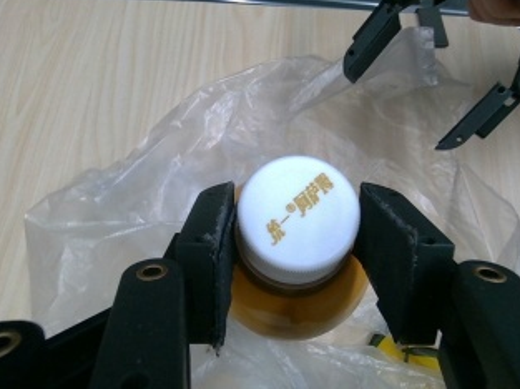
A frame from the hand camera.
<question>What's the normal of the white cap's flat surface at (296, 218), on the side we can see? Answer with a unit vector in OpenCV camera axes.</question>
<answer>[0.00, -0.32, -0.95]</answer>
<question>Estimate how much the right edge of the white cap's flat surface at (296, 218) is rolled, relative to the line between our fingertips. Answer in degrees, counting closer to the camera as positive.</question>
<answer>-1</answer>
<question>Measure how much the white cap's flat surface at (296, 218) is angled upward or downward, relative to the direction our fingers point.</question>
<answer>up by 37 degrees</answer>
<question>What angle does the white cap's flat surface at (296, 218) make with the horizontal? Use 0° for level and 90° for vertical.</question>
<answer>2 degrees</answer>
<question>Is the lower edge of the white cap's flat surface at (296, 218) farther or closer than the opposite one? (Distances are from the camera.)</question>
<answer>closer</answer>
